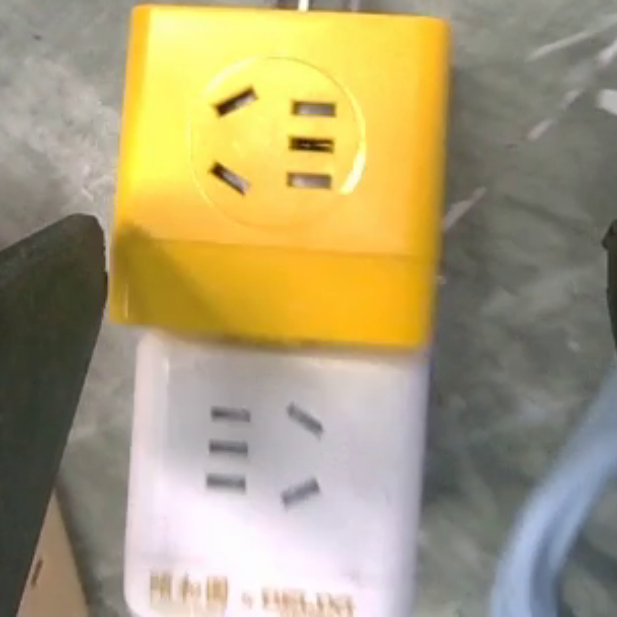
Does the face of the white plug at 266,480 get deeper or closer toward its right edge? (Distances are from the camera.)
Closer.
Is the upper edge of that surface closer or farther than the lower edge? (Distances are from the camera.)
Closer.
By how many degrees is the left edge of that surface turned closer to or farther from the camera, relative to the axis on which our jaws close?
Farther by 4°.
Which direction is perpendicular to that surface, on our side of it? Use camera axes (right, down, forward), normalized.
[-0.16, 0.17, -0.97]
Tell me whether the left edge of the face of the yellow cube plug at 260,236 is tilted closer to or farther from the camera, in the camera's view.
Farther.
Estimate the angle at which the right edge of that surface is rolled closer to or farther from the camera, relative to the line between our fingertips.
Closer by 4°.
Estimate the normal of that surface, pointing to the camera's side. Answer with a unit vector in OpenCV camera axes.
[-0.17, 0.17, -0.97]
